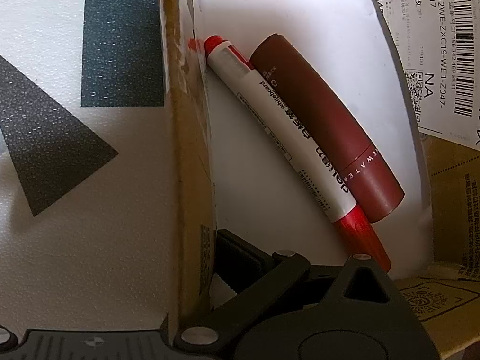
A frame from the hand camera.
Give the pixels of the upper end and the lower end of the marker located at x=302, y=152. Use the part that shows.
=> x=207, y=39 and x=381, y=276
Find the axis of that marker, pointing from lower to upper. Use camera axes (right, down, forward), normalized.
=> [-0.60, -0.80, 0.04]
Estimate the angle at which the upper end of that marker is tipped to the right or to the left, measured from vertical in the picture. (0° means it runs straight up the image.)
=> to the left by 36 degrees
